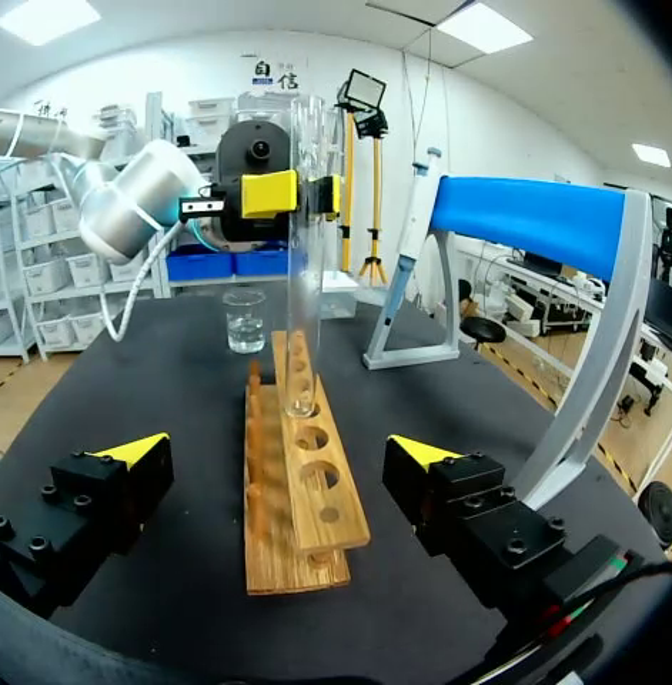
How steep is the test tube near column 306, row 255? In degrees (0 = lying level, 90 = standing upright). 86 deg.
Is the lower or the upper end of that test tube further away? The lower end.
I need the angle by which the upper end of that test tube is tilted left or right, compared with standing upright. Right by 2 deg.
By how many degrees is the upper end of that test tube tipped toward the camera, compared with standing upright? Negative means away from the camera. -3
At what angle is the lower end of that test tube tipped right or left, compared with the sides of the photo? Left by 2 deg.
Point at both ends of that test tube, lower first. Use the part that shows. column 297, row 417 and column 309, row 96
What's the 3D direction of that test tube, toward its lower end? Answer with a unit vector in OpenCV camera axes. [-0.09, 0.92, 0.39]
